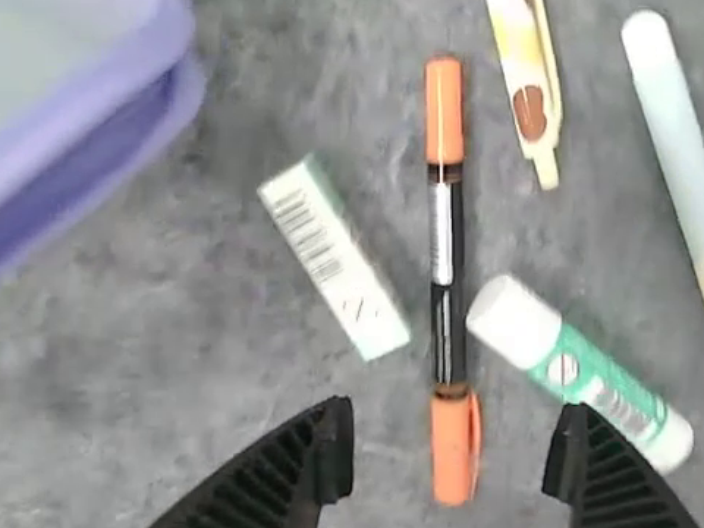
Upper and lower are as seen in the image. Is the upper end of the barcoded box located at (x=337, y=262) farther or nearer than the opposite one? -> nearer
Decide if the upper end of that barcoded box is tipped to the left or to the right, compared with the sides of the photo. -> left
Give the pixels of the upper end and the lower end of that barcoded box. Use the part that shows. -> (x=282, y=168) and (x=389, y=353)
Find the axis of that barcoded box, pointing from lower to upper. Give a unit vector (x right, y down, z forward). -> x=-0.49, y=-0.85, z=-0.20
